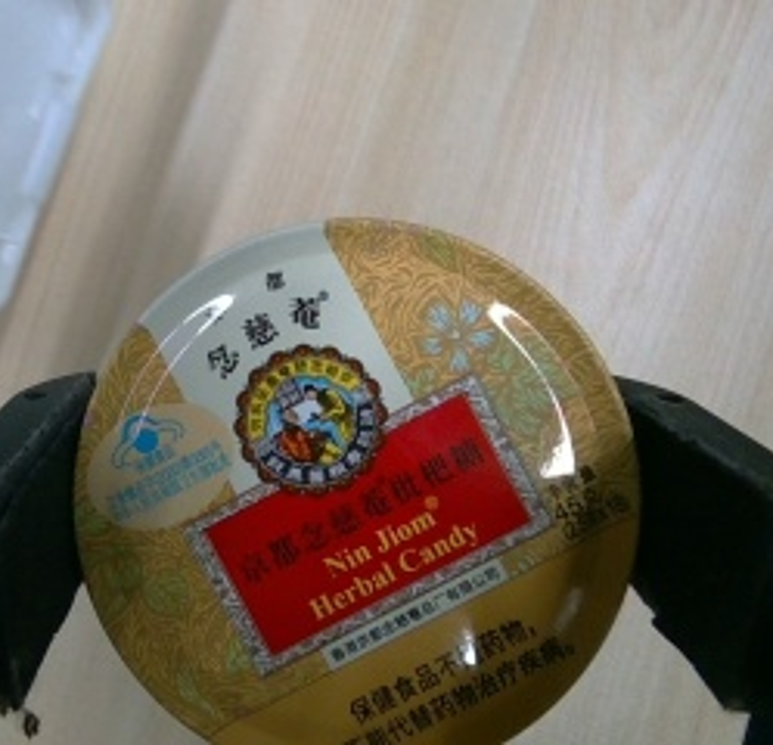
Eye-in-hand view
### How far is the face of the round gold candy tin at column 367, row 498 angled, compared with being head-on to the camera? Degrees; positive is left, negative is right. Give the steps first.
Normal (right, down, forward): [0.13, -0.02, -0.99]
Result: -6

